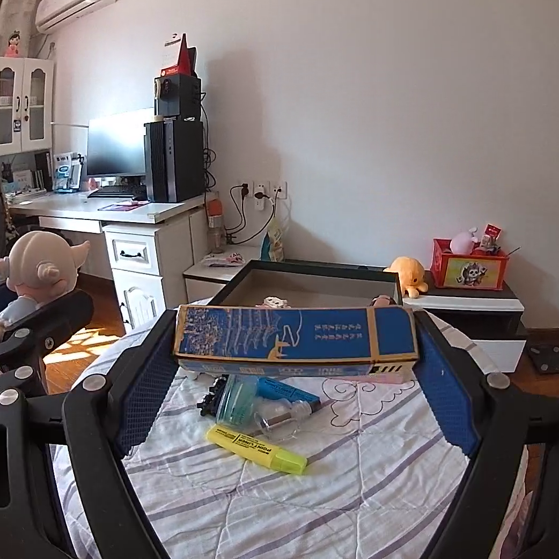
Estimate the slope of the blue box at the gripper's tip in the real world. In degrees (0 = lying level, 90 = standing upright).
1°
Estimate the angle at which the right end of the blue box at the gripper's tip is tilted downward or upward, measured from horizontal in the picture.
0°
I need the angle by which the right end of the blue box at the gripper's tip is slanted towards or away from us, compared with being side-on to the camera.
1° towards us
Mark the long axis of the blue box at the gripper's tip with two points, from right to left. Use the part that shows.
<417, 339> and <174, 337>
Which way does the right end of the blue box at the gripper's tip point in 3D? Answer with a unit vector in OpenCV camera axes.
(1.00, 0.01, -0.06)
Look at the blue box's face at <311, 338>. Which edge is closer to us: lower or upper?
the lower edge
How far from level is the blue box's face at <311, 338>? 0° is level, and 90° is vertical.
31°
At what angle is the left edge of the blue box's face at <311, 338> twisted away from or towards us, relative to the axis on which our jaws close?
1° away from us
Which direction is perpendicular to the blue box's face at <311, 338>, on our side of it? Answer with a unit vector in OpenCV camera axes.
(-0.05, -0.57, -0.82)
